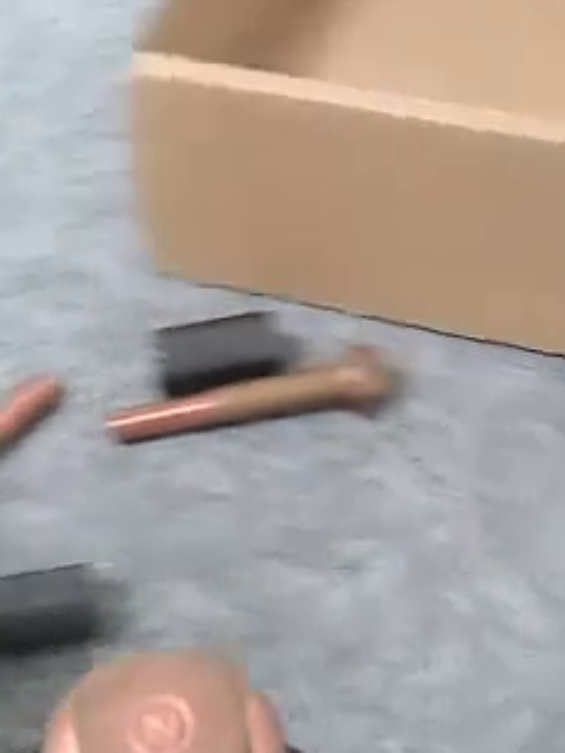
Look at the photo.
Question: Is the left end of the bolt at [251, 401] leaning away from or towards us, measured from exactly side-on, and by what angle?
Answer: Towards us by 2 degrees

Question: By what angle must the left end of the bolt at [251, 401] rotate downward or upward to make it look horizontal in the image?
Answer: Turn it upward by 11 degrees

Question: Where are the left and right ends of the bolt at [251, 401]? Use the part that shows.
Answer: [108, 429] and [396, 373]

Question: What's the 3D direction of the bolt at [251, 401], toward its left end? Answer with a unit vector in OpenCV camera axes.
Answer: [-0.98, 0.18, -0.07]

